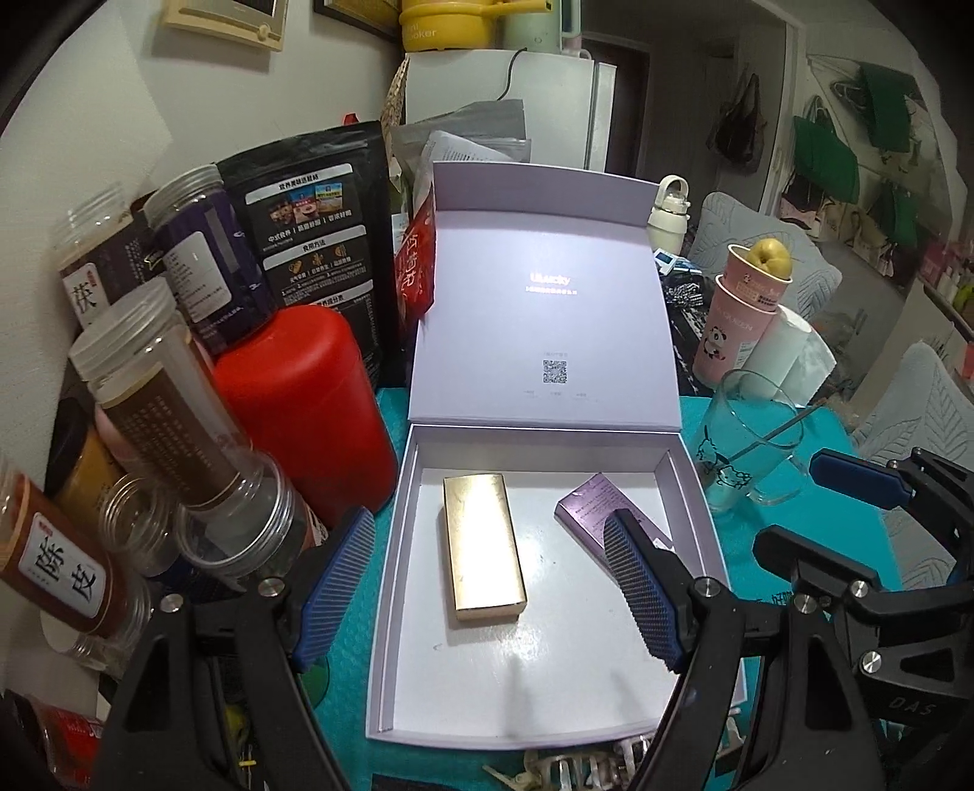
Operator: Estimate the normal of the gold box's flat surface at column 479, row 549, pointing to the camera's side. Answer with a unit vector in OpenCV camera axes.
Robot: [0.06, -0.72, -0.69]
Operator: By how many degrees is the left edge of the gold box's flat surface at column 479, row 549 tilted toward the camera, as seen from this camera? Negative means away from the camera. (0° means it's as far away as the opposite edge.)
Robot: 3
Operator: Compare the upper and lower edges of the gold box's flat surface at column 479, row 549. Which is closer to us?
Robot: Lower
